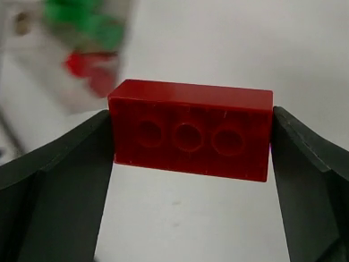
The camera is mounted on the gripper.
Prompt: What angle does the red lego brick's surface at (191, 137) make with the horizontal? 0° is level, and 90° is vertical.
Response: 34 degrees.

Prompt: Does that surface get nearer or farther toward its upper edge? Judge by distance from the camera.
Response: Nearer.

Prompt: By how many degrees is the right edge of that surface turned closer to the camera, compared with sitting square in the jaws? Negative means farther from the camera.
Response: 9

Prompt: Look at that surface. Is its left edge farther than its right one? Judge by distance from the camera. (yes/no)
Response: Yes.

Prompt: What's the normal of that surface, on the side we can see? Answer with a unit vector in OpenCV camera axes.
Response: x=-0.24, y=0.48, z=-0.85

